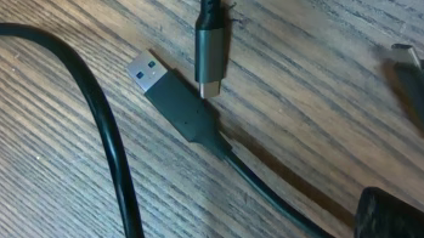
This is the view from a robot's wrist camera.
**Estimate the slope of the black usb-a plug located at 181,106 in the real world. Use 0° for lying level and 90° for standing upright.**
0 degrees.

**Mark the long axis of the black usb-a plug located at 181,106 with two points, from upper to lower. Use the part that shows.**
134,59 and 228,153

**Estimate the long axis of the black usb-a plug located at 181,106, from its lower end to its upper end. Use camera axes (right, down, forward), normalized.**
x=-0.71, y=-0.71, z=-0.05

